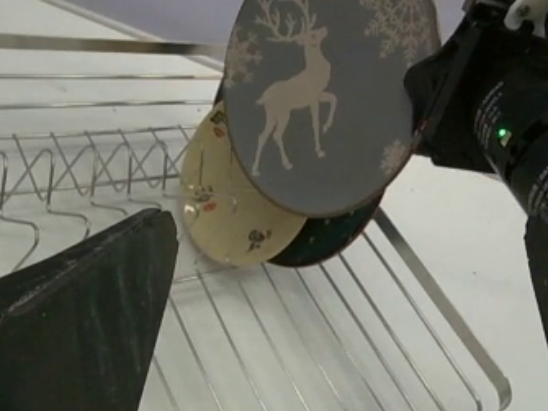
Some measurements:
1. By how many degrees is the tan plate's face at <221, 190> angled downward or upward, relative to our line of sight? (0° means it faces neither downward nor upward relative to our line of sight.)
11° upward.
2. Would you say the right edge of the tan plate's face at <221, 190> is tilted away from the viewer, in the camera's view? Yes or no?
No.
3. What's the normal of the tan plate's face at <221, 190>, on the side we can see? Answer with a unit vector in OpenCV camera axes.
[-0.59, -0.12, -0.80]
